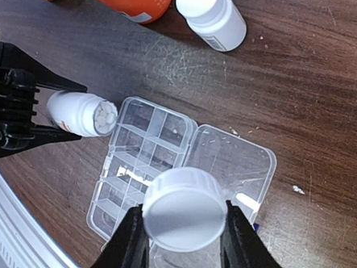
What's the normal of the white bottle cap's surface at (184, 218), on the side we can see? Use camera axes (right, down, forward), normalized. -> [0.01, 0.31, -0.95]
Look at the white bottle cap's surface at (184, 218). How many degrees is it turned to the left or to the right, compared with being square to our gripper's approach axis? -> right by 2 degrees
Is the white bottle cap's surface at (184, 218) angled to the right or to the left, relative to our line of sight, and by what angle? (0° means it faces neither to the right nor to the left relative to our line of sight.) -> right by 2 degrees
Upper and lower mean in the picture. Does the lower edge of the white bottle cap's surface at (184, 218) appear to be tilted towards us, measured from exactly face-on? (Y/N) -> N
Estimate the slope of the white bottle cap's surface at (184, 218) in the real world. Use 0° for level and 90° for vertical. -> 35 degrees
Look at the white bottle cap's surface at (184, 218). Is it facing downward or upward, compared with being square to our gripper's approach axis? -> up
